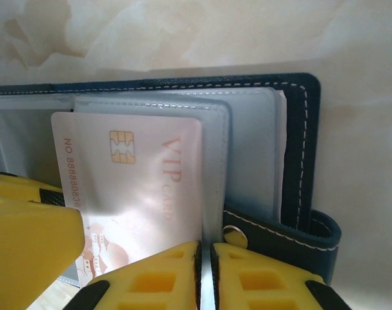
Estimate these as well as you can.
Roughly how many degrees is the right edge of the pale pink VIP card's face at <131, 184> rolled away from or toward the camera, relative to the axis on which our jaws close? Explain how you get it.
Normal (right, down, forward): (-0.36, 0.27, -0.89)
Line between the fingertips: (1.00, 0.00, -0.04)
Result: 19 deg toward
